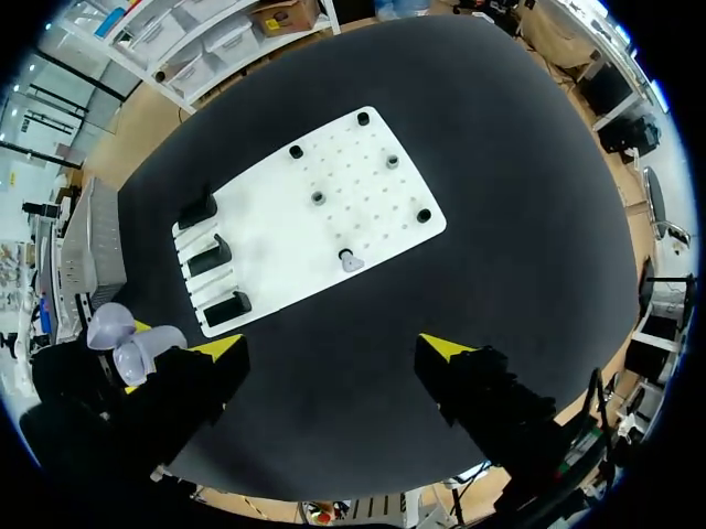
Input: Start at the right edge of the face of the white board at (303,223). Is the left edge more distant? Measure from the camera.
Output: Yep.
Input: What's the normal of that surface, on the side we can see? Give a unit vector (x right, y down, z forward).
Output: x=-0.11, y=-0.02, z=-0.99
